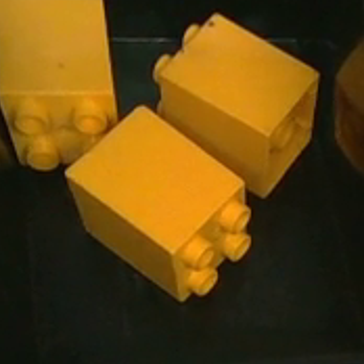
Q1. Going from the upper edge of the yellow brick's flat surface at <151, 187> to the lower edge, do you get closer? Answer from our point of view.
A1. Yep

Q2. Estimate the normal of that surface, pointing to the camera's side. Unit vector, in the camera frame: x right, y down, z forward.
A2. [-0.08, -0.54, -0.84]

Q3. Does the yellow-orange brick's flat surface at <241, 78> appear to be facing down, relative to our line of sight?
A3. Nope

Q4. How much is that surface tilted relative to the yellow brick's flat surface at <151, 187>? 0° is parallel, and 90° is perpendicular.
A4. 4°

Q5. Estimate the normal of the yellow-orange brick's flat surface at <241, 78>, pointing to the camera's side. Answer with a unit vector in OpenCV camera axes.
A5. [-0.05, -0.58, -0.81]

